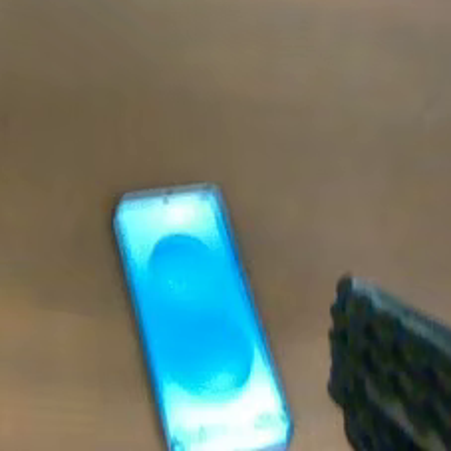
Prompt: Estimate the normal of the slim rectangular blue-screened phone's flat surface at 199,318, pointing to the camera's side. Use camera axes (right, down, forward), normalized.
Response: x=0.36, y=-0.35, z=-0.86

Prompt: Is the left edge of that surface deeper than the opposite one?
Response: No

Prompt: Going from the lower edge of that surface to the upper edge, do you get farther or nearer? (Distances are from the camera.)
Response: Farther

